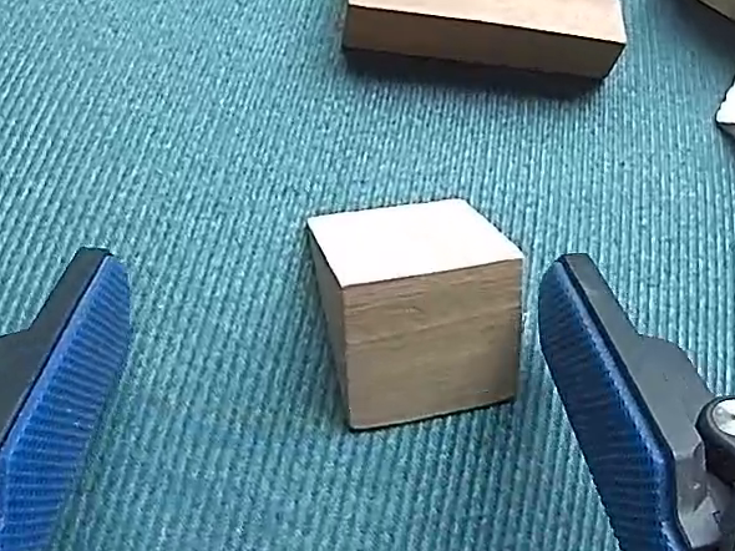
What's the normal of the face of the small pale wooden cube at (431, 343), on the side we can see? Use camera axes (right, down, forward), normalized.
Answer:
(0.25, 0.39, -0.89)
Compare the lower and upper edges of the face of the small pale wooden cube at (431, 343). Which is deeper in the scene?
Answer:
the lower edge
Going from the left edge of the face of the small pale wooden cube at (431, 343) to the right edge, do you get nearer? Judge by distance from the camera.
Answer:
no
